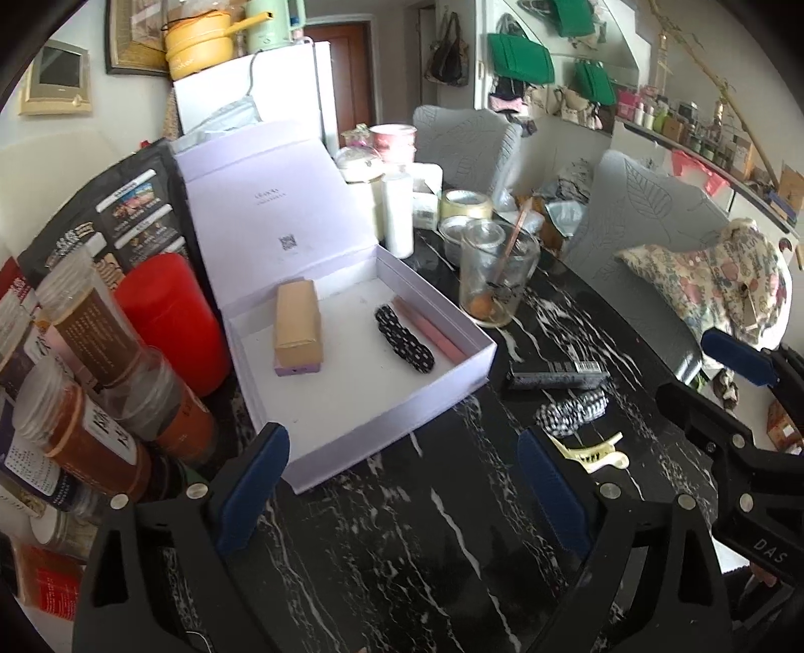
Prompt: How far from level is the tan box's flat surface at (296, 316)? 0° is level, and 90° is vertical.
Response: 2 deg

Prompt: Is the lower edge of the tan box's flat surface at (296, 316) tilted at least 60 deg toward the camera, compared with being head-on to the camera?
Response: No

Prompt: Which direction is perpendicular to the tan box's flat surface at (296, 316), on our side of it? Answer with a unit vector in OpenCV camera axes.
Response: (0.01, -0.69, -0.72)

